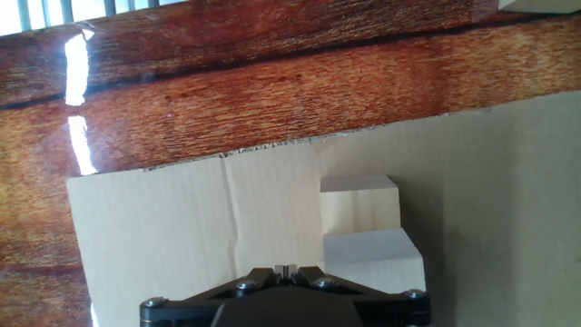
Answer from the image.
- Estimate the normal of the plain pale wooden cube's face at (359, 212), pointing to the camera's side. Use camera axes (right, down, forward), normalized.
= [-0.12, 0.06, -0.99]
